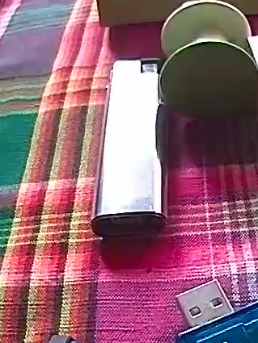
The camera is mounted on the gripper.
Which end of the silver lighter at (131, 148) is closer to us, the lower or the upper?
lower

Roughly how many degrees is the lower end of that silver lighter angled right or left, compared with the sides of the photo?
left by 4 degrees

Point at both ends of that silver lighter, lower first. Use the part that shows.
(126, 238) and (139, 58)

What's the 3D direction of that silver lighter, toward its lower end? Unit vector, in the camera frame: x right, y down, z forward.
(-0.05, 0.74, -0.67)

